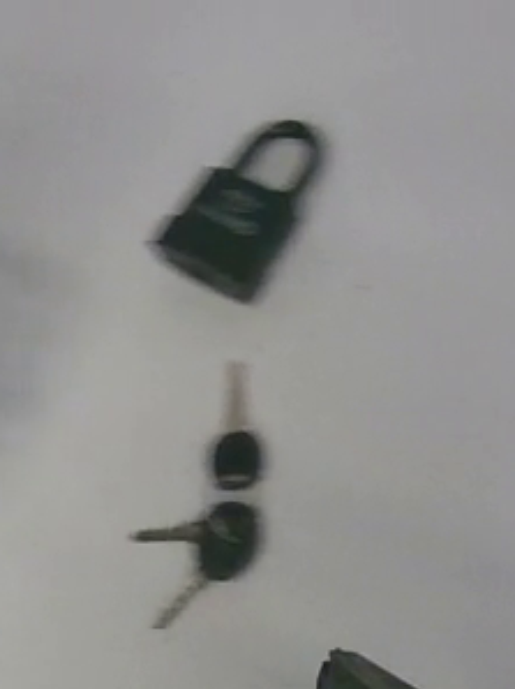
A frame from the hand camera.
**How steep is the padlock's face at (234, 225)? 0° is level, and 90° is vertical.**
1 deg

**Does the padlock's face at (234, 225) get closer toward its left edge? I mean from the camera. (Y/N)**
N

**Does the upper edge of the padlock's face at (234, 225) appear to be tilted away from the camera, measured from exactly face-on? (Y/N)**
Y

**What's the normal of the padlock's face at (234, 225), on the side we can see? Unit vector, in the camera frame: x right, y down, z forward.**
x=-0.29, y=-0.40, z=-0.87

